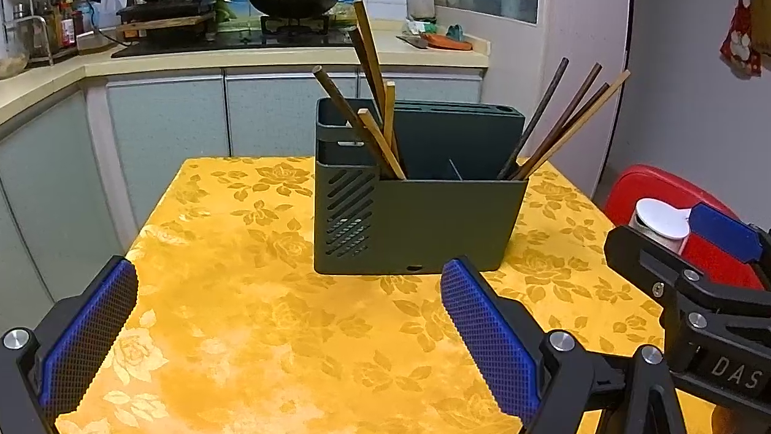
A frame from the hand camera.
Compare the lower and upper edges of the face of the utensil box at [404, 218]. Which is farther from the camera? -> The lower edge
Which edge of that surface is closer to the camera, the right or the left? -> The left edge
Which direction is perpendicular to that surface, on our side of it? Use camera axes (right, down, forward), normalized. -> [0.11, 0.58, -0.80]
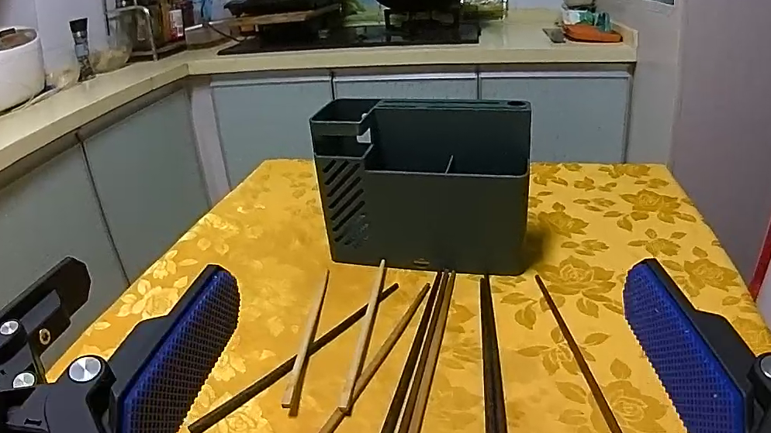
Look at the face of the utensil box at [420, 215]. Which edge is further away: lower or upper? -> The lower edge
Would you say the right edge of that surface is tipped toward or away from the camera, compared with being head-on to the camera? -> Toward the camera
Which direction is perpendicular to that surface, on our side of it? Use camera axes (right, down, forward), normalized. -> [-0.27, 0.51, -0.81]
